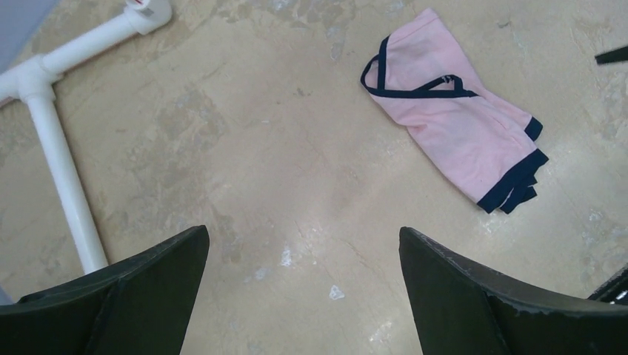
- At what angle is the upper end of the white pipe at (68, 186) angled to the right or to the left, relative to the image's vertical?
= 18 degrees left
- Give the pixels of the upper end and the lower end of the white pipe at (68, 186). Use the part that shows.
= (38, 94) and (95, 270)
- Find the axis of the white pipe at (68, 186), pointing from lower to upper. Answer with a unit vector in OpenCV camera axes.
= [-0.35, -0.94, 0.06]
